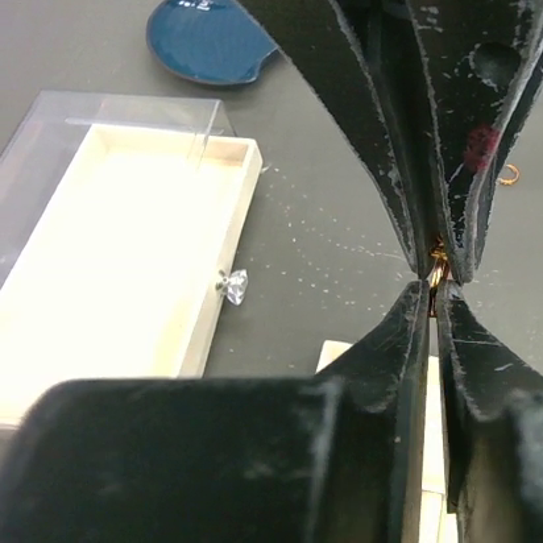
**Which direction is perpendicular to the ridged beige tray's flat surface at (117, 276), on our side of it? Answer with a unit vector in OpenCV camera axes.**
x=-0.19, y=-0.41, z=-0.89

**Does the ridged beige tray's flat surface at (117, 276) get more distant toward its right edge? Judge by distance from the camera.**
no

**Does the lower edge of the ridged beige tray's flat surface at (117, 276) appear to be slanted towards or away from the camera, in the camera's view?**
towards

